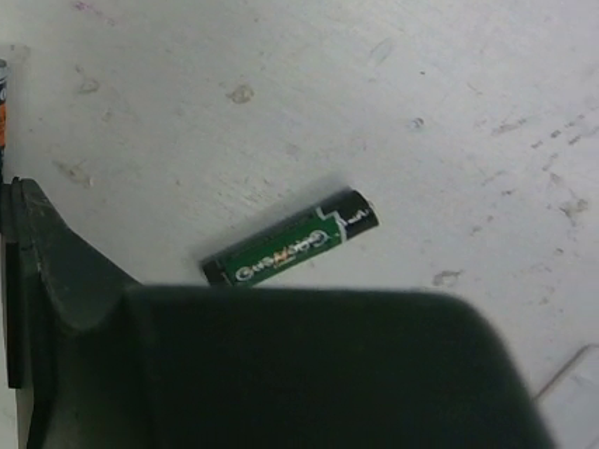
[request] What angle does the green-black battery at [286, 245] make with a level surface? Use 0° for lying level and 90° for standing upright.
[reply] 1 deg
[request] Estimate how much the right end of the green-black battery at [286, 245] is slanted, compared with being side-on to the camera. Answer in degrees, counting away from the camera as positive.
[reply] 3
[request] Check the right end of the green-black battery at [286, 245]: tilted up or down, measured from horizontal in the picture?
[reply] Up
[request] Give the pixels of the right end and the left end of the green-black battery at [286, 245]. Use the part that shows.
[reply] [370, 204] and [208, 282]
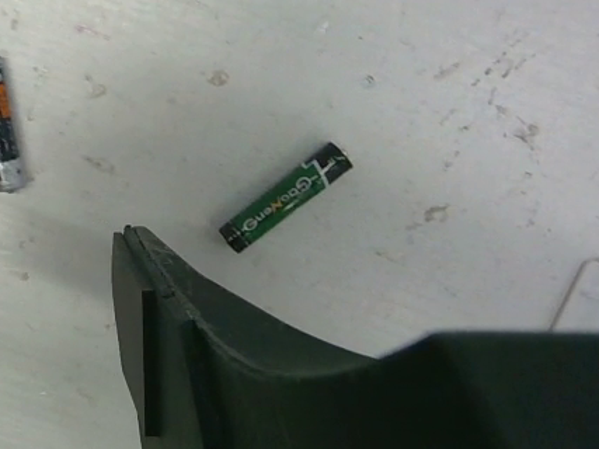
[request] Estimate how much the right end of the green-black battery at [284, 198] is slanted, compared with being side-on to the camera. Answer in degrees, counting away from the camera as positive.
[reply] 1
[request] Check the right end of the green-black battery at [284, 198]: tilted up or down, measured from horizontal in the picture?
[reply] Up
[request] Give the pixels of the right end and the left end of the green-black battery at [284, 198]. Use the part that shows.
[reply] [343, 153] and [227, 241]
